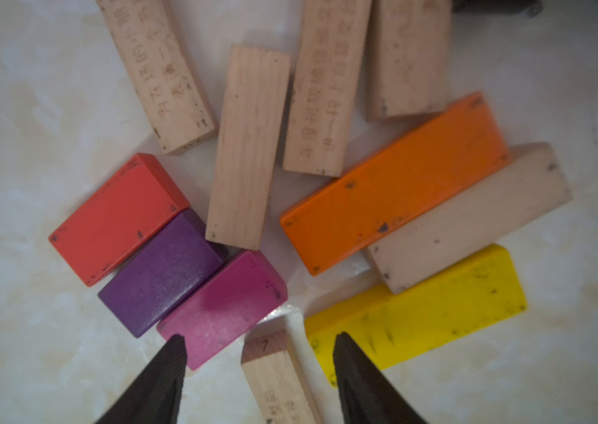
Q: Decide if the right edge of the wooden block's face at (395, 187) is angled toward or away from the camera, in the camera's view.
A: away from the camera
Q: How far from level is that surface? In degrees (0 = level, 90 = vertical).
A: 1 degree
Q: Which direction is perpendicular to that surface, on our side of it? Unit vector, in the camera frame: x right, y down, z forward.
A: [0.09, 0.17, -0.98]
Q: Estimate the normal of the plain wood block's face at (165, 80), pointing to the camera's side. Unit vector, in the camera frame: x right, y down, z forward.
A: [0.10, 0.16, -0.98]
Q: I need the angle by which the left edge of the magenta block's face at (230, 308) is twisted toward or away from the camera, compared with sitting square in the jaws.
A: away from the camera by 4 degrees
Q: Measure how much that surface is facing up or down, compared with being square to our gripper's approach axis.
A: up by 17 degrees
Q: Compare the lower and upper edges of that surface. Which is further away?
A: the lower edge
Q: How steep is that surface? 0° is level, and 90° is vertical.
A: 1 degree
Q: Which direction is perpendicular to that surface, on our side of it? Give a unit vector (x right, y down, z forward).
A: [0.10, 0.16, -0.98]
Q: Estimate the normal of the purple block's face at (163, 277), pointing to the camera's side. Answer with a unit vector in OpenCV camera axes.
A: [0.11, 0.16, -0.98]
